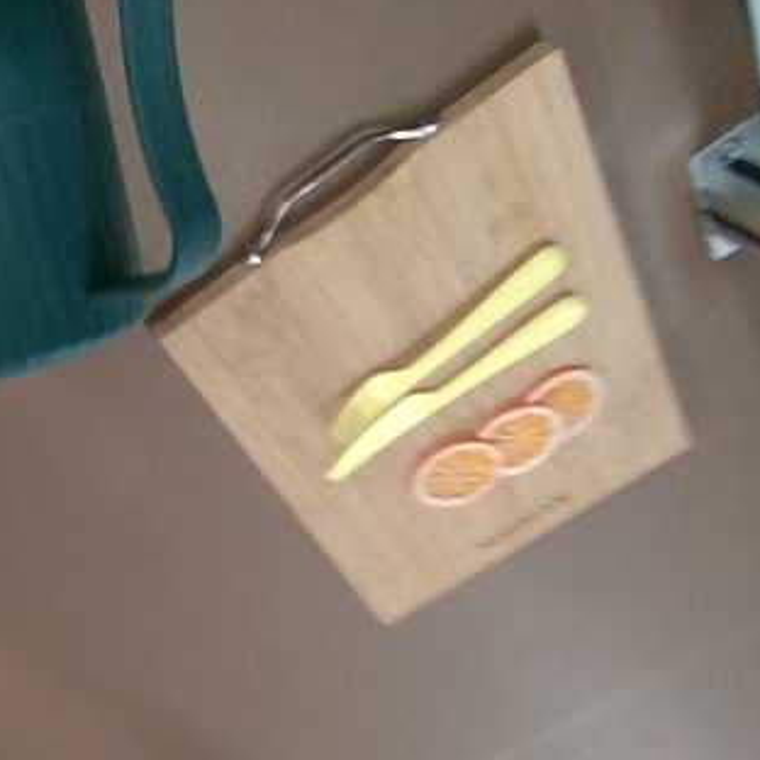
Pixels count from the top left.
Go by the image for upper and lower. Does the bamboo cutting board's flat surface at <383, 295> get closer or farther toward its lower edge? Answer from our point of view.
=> farther
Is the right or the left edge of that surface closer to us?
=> left
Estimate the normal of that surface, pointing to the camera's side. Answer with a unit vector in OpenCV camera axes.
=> x=0.43, y=0.52, z=-0.74
